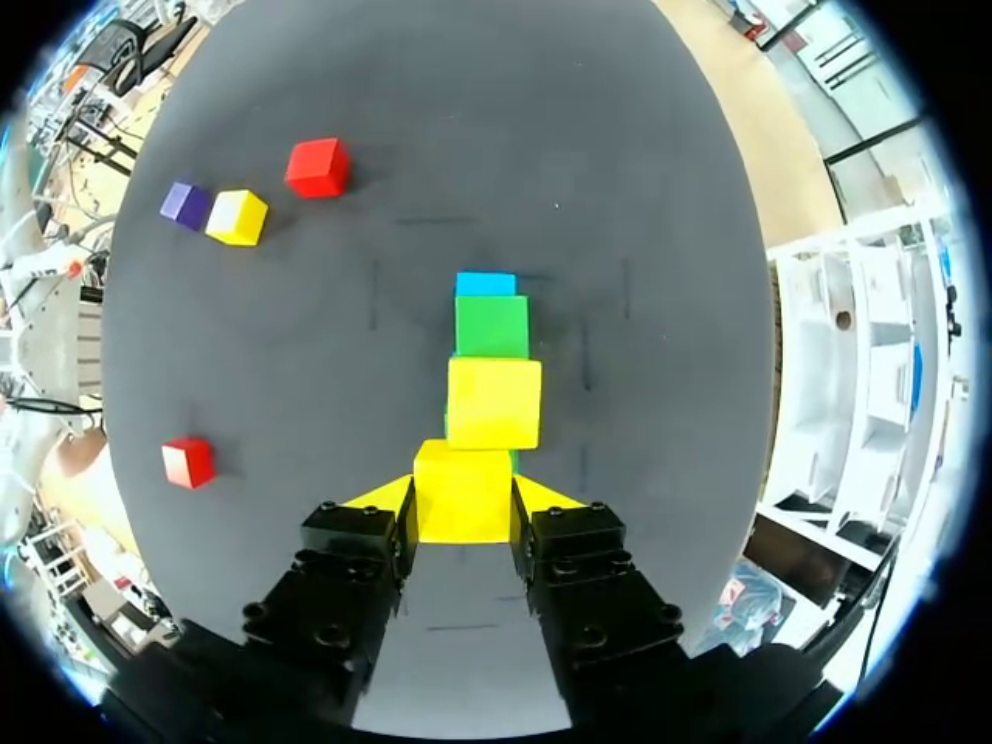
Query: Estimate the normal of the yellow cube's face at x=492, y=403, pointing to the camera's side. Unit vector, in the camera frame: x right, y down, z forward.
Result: x=0.10, y=0.09, z=-0.99
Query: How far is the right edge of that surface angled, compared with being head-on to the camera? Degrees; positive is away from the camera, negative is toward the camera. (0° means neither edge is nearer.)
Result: 5
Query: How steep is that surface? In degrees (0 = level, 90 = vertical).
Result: 2 degrees
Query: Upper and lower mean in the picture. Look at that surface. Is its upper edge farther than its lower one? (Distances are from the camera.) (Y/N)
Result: N
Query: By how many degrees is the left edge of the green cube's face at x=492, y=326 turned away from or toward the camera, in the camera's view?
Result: toward the camera by 7 degrees
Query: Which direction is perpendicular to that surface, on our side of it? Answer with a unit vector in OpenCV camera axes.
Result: x=0.13, y=0.07, z=-0.99
